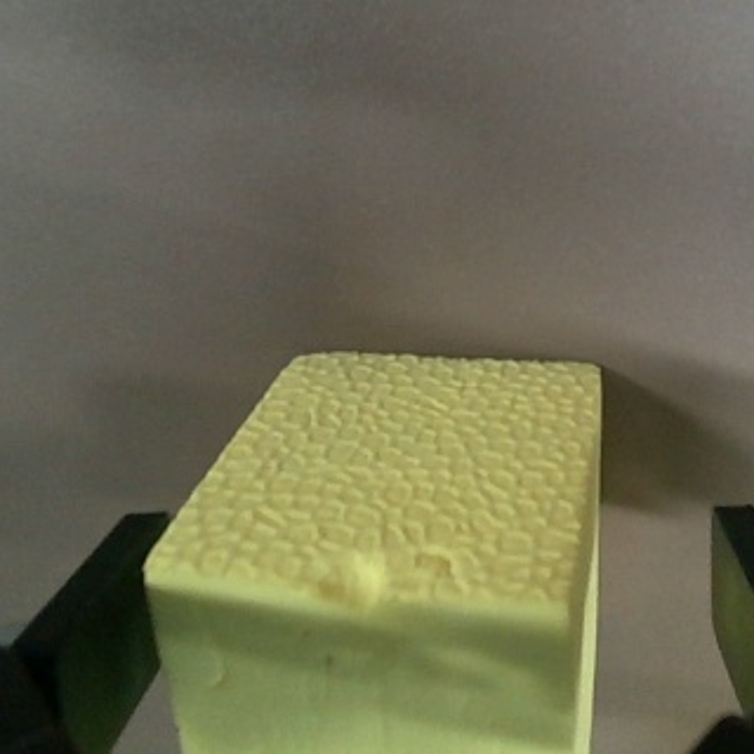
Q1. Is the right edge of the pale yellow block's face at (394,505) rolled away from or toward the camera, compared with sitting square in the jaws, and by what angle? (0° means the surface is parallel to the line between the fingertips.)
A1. 2° toward

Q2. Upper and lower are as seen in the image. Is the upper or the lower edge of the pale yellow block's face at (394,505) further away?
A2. Upper

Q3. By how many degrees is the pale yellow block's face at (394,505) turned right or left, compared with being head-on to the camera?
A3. 9° left

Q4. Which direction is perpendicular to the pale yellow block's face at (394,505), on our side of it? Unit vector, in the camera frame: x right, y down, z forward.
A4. x=-0.10, y=-0.85, z=-0.52

